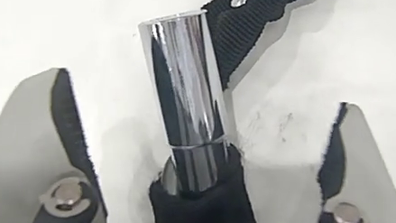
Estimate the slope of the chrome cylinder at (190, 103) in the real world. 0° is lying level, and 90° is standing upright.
20°
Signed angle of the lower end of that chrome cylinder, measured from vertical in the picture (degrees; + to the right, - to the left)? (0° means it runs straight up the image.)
9
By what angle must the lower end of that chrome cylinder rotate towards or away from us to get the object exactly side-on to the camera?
turn it 4° towards us
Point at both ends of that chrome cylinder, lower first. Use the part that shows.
(204, 192) and (177, 14)
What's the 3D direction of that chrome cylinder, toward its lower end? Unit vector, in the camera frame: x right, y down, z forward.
[0.15, 0.98, 0.09]
